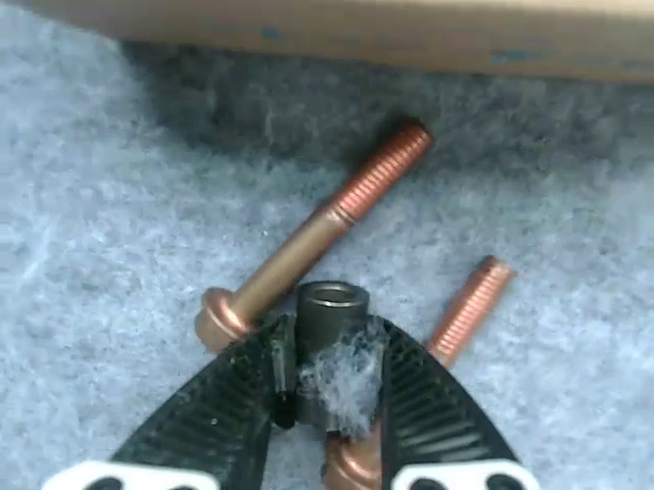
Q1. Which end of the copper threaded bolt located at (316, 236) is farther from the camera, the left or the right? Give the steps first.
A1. Ends: right (428, 132); left (202, 342)
Axis, left to right (right, down, forward): (0.72, -0.67, -0.17)
Result: Left

